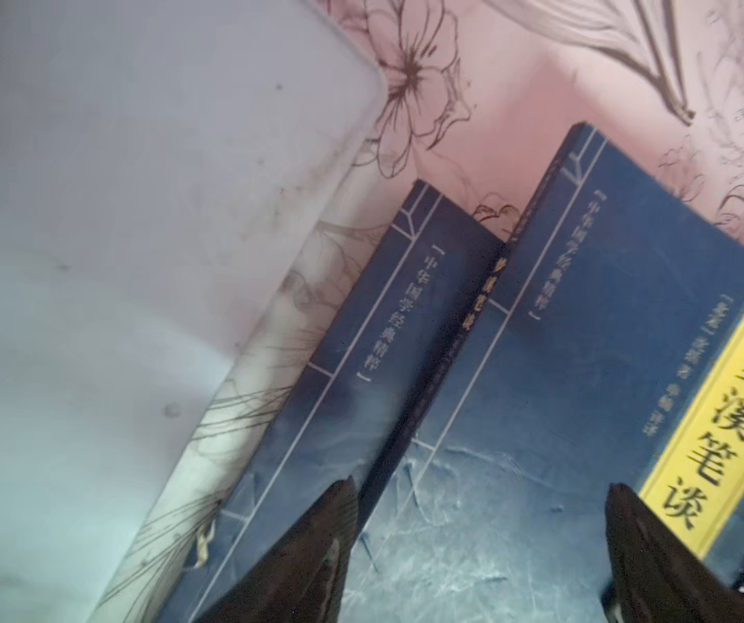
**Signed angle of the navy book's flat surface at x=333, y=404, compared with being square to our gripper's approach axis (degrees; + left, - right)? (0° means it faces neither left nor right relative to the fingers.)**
-17

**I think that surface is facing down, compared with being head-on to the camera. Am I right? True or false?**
True.

